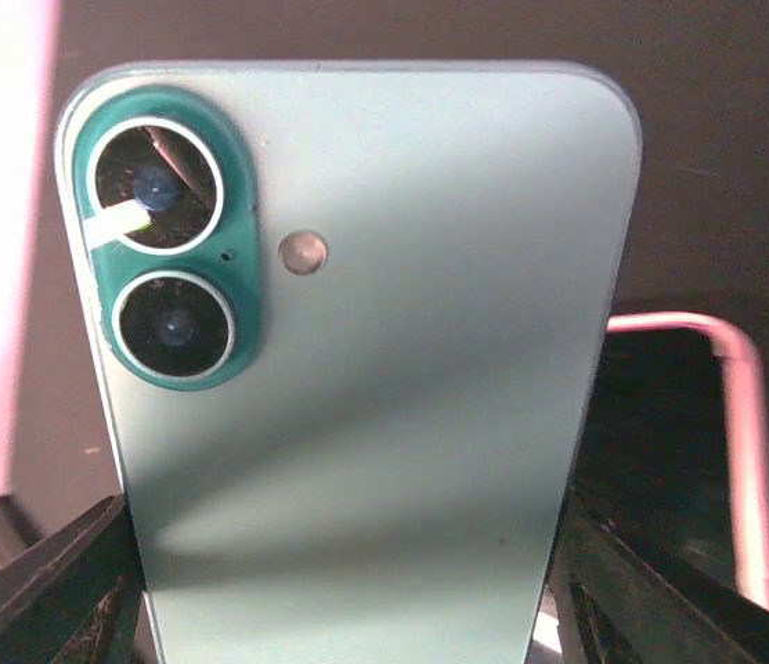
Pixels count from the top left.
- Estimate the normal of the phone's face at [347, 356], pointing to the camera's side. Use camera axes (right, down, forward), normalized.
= (0.10, 0.39, -0.91)
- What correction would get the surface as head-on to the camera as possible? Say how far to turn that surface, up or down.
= Turn it 26° up
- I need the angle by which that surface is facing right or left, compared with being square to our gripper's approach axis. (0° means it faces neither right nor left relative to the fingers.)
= 1° right
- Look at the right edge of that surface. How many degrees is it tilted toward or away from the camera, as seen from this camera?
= 2° away
